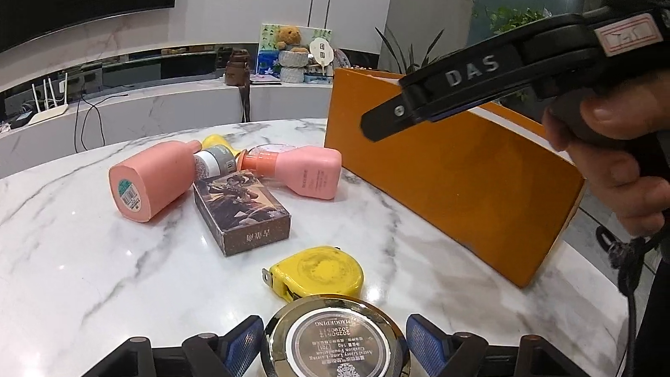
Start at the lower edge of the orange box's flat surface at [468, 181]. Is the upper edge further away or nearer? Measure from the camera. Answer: nearer
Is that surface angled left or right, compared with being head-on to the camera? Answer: left
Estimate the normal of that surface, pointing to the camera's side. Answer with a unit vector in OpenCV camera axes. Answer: (-0.77, 0.19, -0.61)
